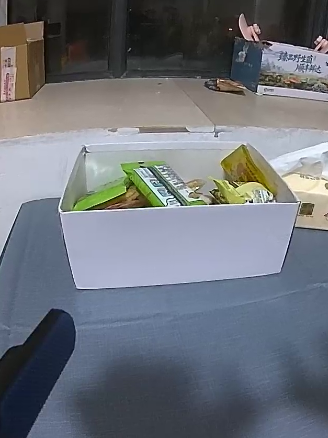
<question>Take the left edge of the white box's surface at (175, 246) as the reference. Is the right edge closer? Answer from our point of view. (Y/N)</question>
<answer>N</answer>
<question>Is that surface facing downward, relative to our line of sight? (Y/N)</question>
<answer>Y</answer>
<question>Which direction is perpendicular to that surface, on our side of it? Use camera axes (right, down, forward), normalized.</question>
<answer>[0.10, 0.57, -0.81]</answer>
